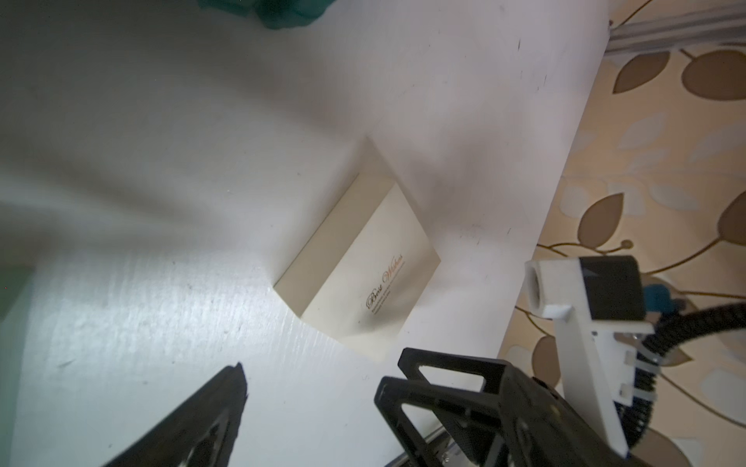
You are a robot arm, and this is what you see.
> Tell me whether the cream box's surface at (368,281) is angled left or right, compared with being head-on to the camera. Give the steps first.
Normal (right, down, forward): (0.69, 0.28, -0.67)
Result: right
